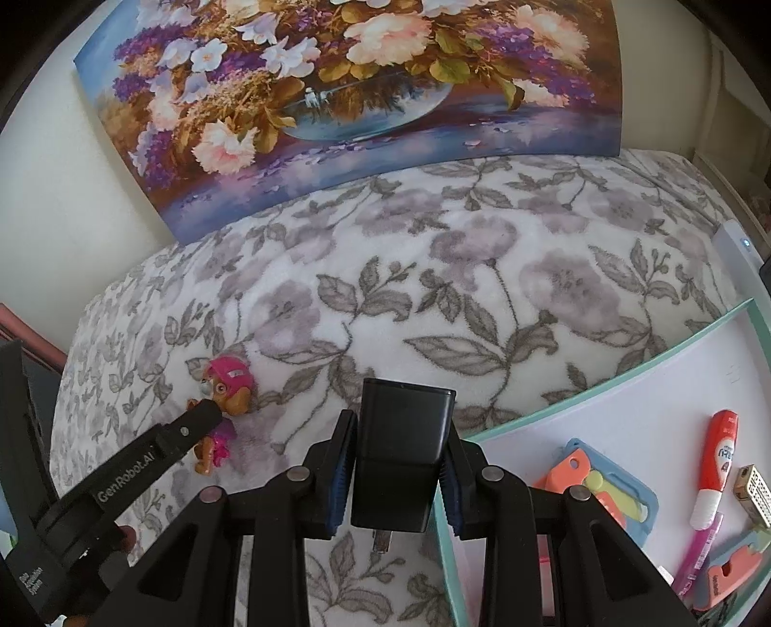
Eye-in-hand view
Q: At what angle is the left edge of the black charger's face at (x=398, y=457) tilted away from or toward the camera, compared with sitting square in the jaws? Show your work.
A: Normal (right, down, forward): (-0.09, -0.13, -0.99)
Line between the fingertips: (1.00, 0.00, -0.02)
Result: 4 degrees away
